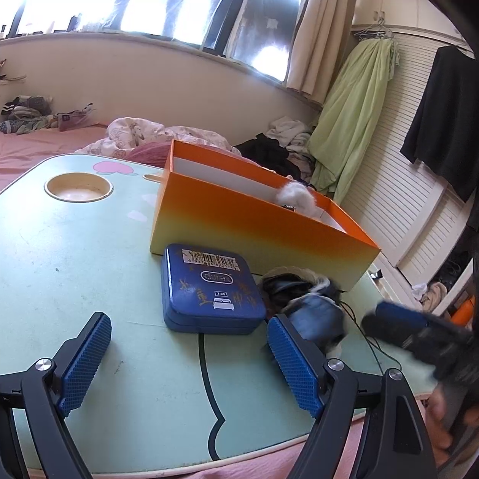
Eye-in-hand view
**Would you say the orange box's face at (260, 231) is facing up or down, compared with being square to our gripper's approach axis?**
Down.

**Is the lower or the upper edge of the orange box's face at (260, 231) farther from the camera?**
Lower.

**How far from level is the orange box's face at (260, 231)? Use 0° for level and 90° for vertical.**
88°.

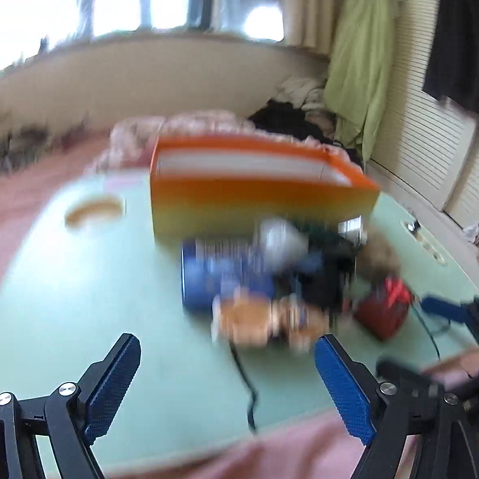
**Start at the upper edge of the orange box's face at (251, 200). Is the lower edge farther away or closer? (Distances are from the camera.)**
Farther away.

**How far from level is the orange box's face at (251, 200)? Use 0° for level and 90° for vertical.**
89°.

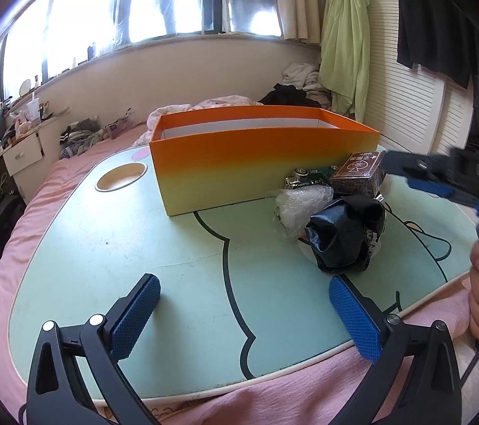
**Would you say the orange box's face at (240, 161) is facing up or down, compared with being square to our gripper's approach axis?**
Down.

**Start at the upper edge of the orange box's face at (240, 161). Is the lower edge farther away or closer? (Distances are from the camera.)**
Farther away.

